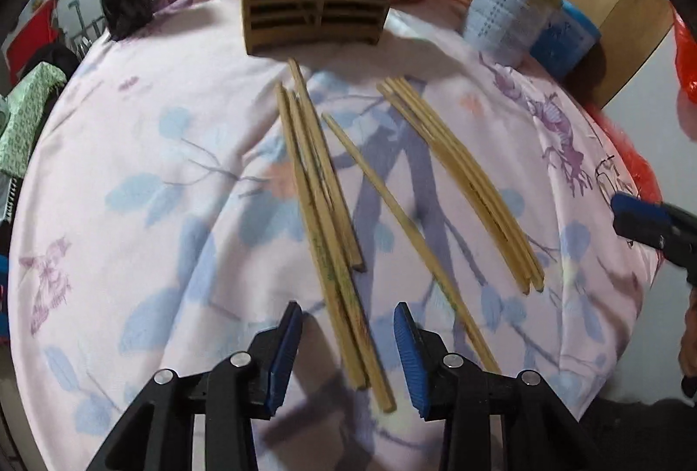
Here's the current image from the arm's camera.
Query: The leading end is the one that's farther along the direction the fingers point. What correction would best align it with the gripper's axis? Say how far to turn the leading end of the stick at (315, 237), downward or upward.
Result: turn it 56 degrees down
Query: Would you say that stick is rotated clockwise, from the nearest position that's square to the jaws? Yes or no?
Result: no
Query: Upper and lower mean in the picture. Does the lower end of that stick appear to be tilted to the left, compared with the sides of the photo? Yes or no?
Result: no
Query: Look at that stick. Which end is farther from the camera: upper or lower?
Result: upper
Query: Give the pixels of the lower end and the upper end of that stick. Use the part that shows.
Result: (360, 389) and (278, 83)
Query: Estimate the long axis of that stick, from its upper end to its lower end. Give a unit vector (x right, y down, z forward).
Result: x=0.29, y=0.90, z=-0.33
